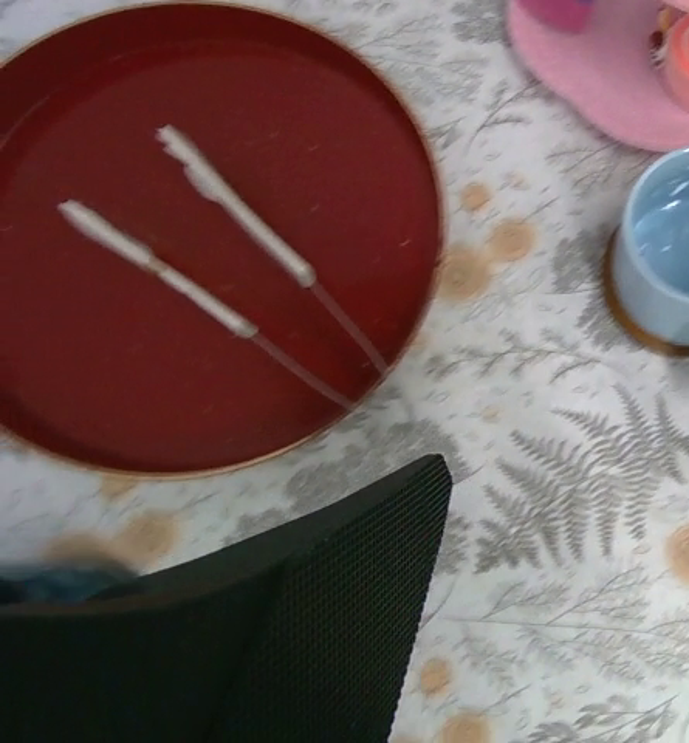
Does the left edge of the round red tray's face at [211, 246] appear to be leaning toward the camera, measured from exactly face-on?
No.
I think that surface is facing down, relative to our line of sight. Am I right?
No.
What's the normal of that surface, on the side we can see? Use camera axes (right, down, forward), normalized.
(-0.32, -0.17, -0.93)
